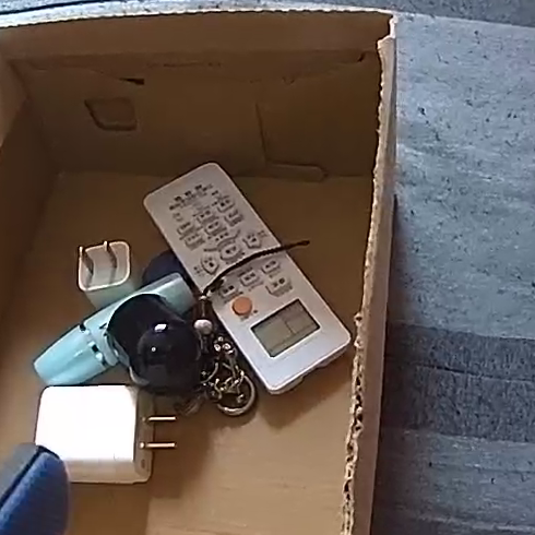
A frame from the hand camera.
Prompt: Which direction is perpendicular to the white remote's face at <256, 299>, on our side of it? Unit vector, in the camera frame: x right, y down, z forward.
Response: (-0.06, -0.46, -0.88)

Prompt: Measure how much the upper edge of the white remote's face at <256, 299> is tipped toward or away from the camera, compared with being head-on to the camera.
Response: 25° away from the camera

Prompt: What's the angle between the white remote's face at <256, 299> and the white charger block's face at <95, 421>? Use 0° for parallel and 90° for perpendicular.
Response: 8°

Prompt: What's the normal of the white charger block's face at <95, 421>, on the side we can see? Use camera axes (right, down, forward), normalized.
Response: (-0.17, -0.53, -0.83)

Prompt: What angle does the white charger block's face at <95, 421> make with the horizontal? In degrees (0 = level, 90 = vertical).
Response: 2°

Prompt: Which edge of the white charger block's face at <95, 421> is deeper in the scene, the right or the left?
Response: The left edge

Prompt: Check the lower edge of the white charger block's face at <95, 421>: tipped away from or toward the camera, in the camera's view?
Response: Toward the camera

